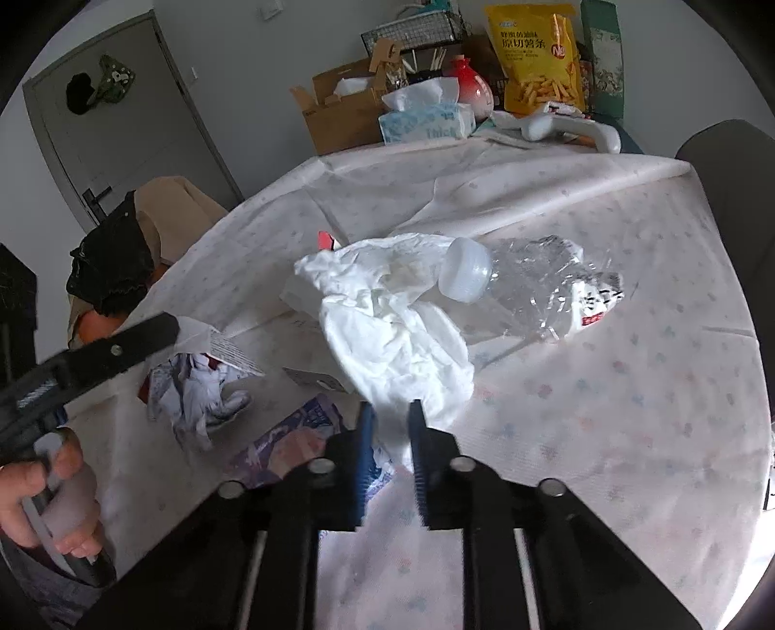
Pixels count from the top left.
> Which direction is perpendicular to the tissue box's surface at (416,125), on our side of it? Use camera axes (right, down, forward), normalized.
x=-0.51, y=0.50, z=-0.70
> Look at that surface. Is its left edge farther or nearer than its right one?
Farther
